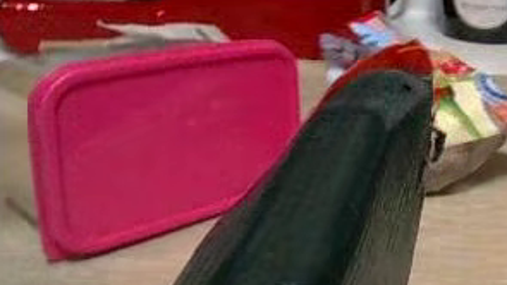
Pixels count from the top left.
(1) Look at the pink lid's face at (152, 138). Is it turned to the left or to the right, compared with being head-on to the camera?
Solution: Right
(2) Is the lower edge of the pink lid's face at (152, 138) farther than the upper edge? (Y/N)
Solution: Y
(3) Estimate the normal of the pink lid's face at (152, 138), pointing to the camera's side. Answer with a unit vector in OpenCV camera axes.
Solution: (0.54, 0.16, -0.83)
